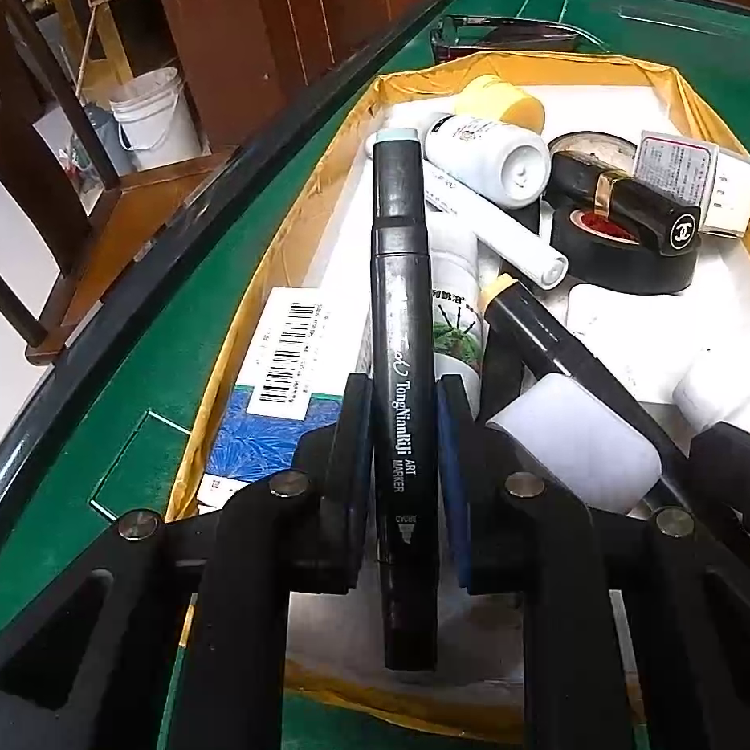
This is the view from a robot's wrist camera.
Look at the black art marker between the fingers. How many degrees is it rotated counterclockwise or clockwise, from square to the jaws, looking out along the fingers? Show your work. Ends: upper (394, 130); lower (413, 670)
Axis, lower to upper (right, down, forward): (-0.02, -0.99, 0.14)
Fingers: (0.04, -0.48, 0.88)
Result: CCW by 2°
